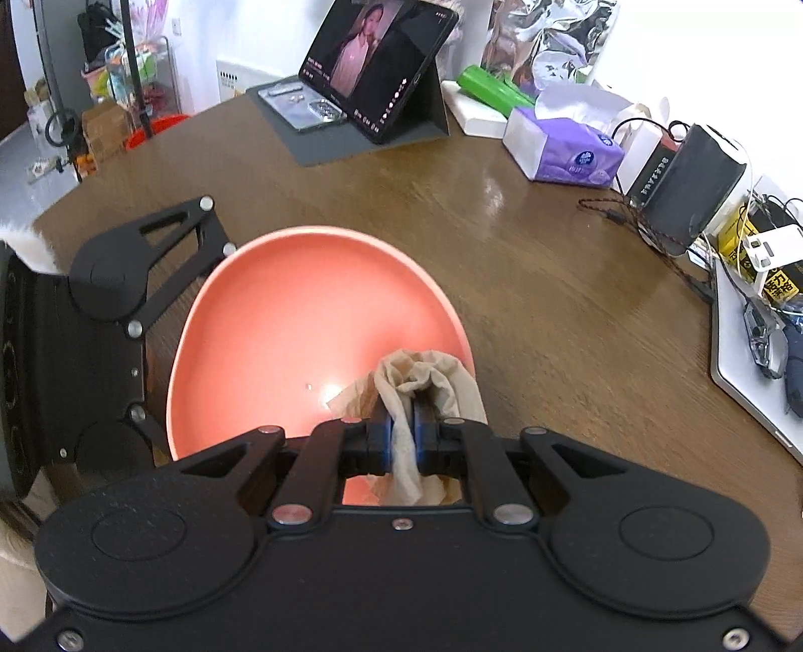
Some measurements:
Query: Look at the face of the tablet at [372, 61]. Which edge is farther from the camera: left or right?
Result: the left edge
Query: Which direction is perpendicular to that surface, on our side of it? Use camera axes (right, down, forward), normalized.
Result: x=-0.70, y=0.13, z=-0.70
